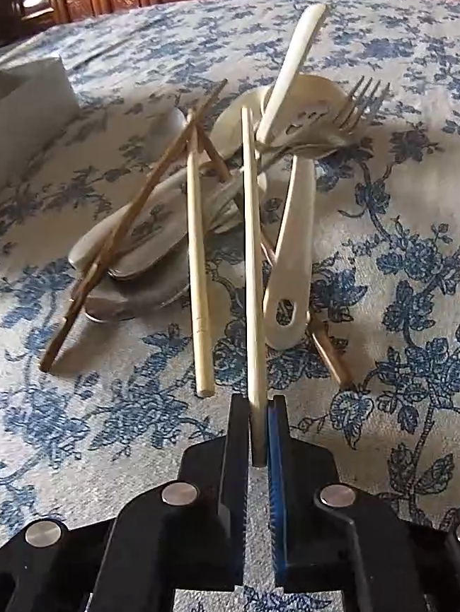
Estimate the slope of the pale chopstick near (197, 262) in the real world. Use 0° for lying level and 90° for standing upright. 2 deg
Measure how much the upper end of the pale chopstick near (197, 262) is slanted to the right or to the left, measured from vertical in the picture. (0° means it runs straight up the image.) 3 deg to the left
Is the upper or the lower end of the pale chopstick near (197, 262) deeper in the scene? the upper end
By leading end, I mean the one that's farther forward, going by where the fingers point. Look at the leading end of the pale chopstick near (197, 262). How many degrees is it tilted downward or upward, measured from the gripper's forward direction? 37 deg upward
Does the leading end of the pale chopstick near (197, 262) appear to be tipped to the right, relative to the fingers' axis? nope
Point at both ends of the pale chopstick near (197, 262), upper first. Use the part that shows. (192, 127) and (206, 397)
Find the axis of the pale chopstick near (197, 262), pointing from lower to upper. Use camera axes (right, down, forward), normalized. x=-0.09, y=-0.79, z=0.61
